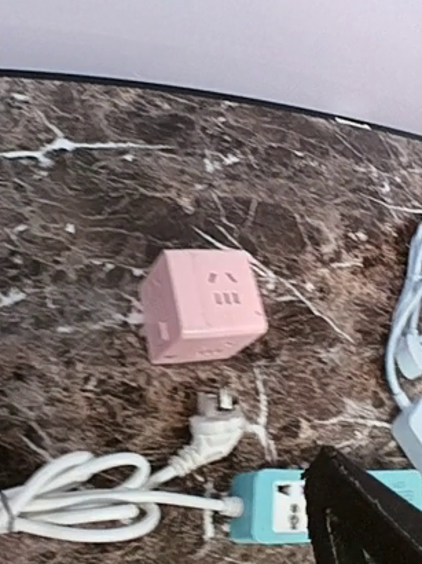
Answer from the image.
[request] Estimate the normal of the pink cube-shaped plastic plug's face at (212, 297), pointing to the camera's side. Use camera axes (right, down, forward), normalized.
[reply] [0.41, -0.43, -0.80]
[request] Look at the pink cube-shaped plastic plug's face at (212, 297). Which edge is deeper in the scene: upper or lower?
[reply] Upper
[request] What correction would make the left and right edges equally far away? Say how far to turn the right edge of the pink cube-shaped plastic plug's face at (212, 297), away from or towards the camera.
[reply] Turn it towards the camera by 27°
